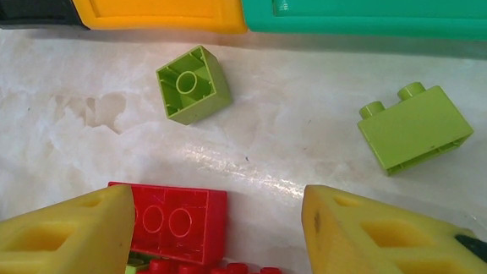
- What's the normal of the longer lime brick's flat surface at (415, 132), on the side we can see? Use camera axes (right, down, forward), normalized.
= x=-0.38, y=-0.16, z=-0.91
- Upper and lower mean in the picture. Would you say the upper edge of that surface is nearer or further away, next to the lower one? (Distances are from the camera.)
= Further away.
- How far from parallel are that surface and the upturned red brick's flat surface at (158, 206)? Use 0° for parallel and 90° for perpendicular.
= 2°.
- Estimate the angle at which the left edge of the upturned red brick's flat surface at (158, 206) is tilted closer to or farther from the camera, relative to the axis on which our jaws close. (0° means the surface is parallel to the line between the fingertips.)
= Farther by 25°.
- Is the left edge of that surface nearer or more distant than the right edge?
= More distant.
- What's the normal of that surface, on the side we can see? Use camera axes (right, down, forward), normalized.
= x=-0.35, y=-0.18, z=-0.92
